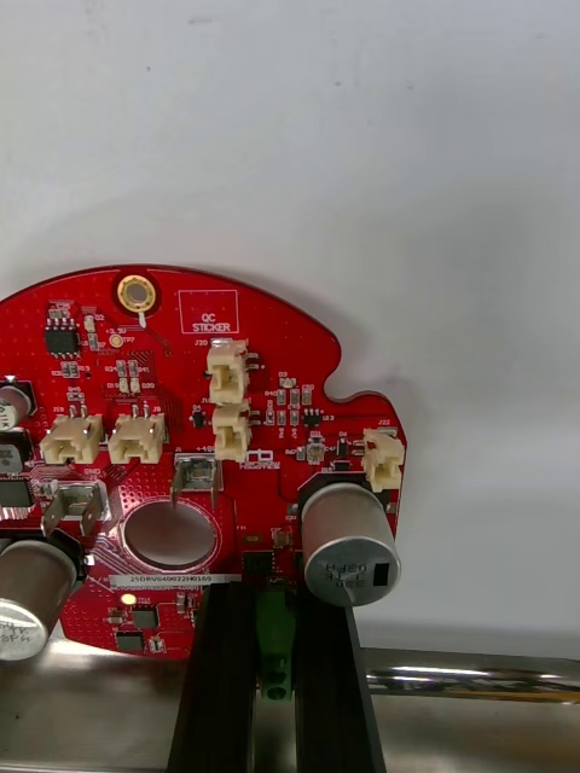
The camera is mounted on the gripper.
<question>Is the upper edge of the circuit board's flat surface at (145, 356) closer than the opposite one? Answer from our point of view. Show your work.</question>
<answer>Normal (right, down, forward): [0.07, 0.41, -0.91]
Result: yes</answer>
